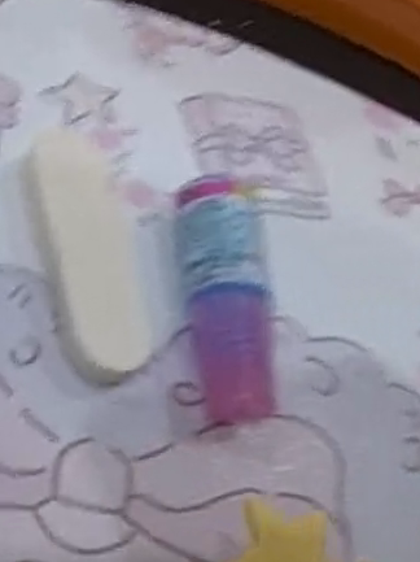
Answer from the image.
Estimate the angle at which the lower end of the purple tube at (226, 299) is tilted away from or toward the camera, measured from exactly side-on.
19° toward.
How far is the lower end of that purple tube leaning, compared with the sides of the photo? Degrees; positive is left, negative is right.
-6
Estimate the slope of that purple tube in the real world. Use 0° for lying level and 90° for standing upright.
9°.
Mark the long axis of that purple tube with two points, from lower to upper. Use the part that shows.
(237, 423) and (211, 176)
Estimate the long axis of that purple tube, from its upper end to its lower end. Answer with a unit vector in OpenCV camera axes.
(0.07, 0.94, -0.35)
